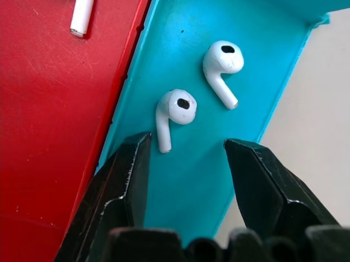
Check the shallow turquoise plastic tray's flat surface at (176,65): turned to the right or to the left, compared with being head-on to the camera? right
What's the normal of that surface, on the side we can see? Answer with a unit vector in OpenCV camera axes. (0.19, 0.15, -0.97)
